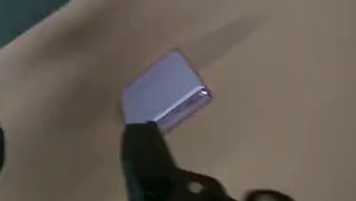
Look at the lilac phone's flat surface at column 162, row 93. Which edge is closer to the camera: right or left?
Right.
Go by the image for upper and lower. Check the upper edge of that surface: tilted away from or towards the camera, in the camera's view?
Away.
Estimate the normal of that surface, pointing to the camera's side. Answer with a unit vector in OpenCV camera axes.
(-0.57, -0.64, -0.52)
